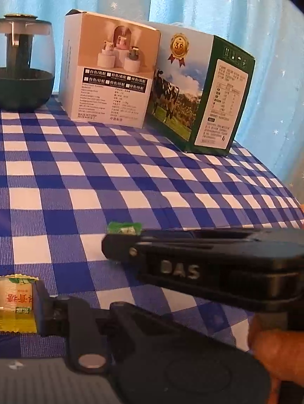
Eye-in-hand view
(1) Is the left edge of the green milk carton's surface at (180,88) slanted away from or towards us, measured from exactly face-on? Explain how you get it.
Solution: Normal (right, down, forward): [-0.79, 0.09, -0.61]
Result: Away.
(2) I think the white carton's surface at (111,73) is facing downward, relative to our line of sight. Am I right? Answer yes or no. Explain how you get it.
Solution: Normal (right, down, forward): [0.38, 0.61, -0.70]
Result: Yes.
